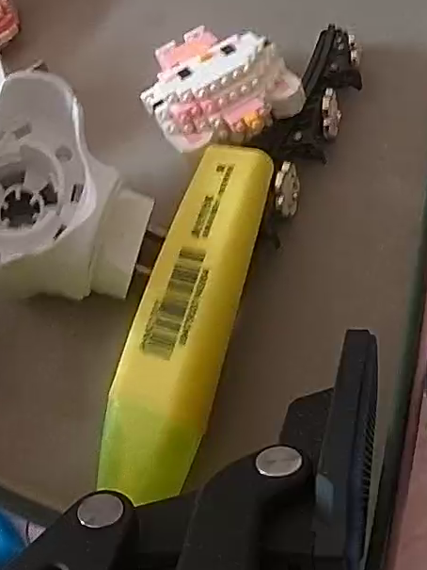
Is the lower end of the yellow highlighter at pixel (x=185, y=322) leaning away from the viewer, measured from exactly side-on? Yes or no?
no
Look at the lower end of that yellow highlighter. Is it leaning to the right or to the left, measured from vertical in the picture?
to the left
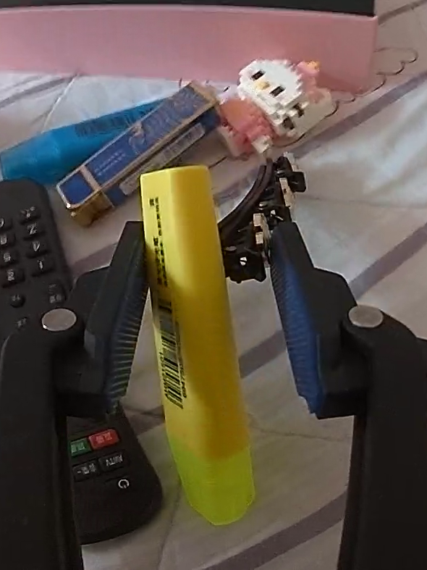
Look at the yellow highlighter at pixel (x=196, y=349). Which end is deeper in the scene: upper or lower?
the lower end
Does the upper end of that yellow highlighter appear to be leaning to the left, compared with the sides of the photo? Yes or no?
yes
